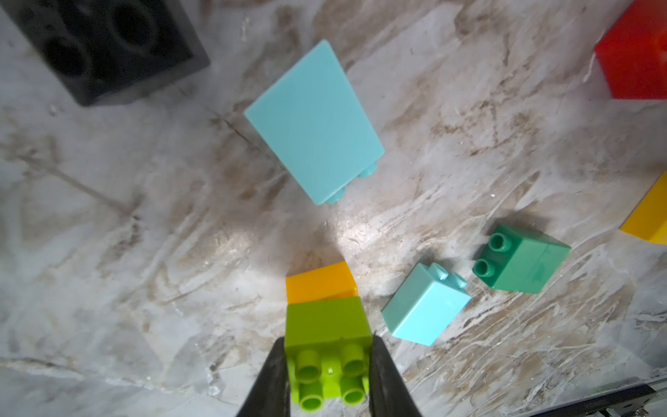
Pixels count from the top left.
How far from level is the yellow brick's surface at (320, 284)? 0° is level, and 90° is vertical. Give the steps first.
Normal (right, down, forward): (-0.16, -0.87, -0.46)
Up: (0.21, 0.41, -0.89)
Result: 89 degrees
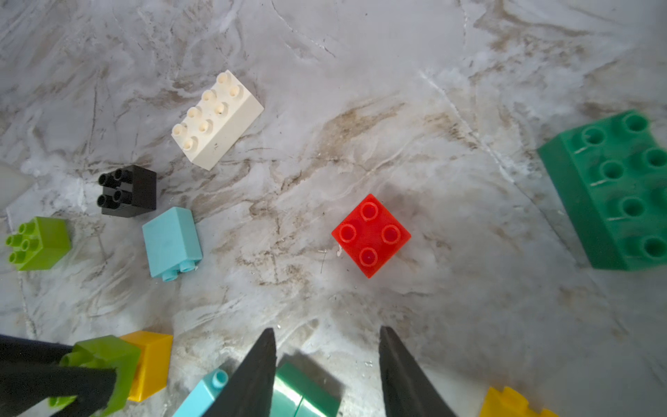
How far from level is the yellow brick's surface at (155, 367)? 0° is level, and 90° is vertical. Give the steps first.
Normal (right, down, forward): (0.97, -0.03, -0.24)
Up: (-0.23, -0.18, -0.96)
Result: 89 degrees
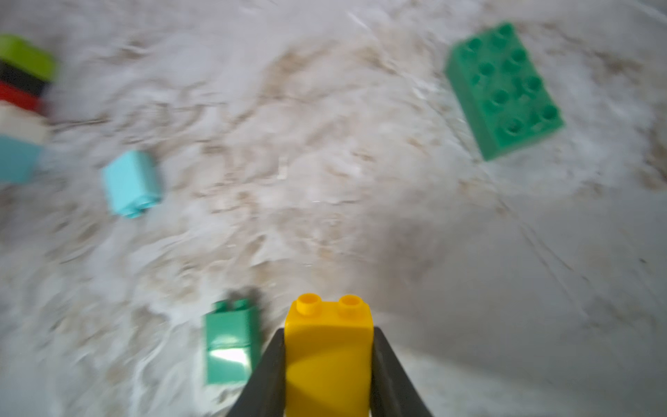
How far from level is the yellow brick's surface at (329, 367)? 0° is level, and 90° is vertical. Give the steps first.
Normal (right, down, forward): (0.02, 0.03, -1.00)
Up: (-0.20, -0.14, -0.97)
Result: 17 degrees
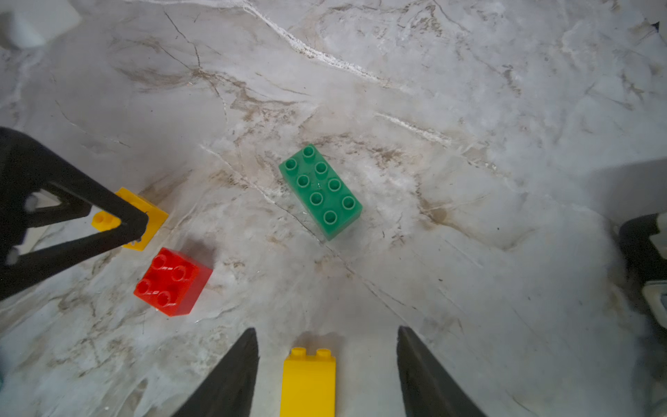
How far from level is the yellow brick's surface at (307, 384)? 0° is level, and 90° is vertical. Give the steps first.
Normal (right, down, forward): (-0.01, -0.32, -0.95)
Up: (-0.01, -0.32, -0.95)
Result: 0 degrees
